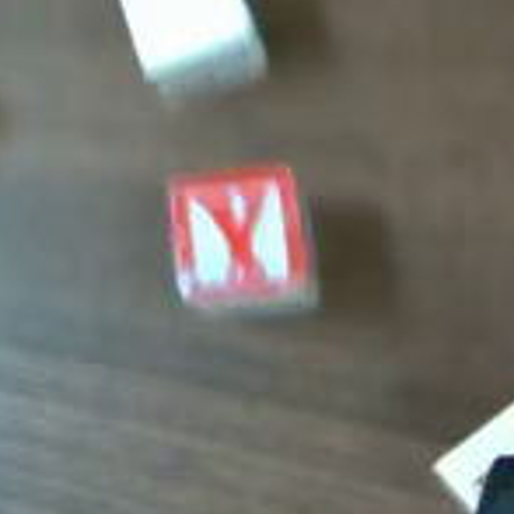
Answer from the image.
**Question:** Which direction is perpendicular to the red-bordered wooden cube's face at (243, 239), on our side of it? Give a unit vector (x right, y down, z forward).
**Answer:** x=-0.12, y=-0.11, z=-0.99

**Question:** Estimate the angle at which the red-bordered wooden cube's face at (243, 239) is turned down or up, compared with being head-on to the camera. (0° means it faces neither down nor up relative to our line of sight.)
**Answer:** 7° up

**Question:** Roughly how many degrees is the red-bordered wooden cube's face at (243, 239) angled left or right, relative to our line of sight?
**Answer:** 7° left

